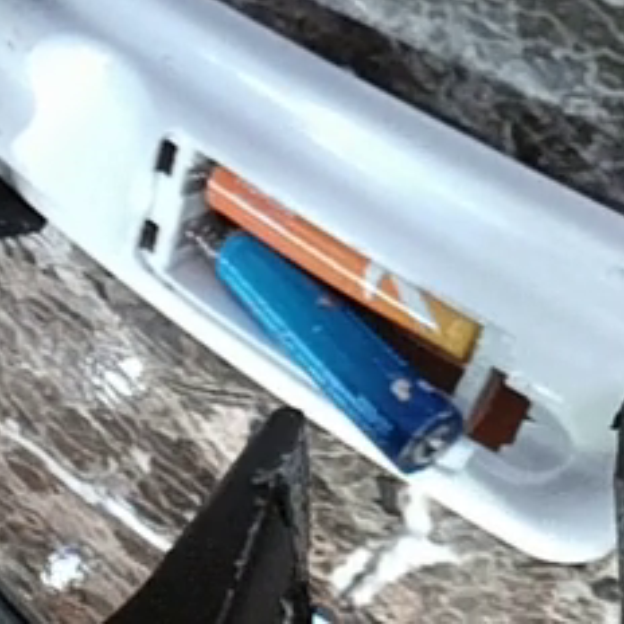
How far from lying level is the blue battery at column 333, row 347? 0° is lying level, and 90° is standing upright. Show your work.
Ends: right column 445, row 450; left column 225, row 240
Axis, left to right (right, down, forward): (0.64, 0.63, -0.43)
Up: (-0.55, 0.39, -0.74)
Result: 12°
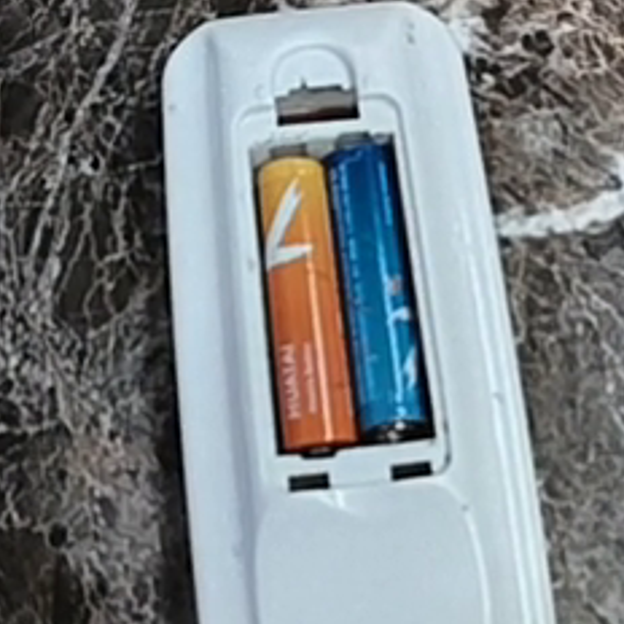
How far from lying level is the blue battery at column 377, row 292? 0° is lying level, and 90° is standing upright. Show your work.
Ends: upper column 360, row 144; lower column 394, row 441
Axis, lower to upper (right, down, forward): (-0.09, -0.96, 0.27)
Up: (-0.05, -0.28, -0.96)
Result: 1°
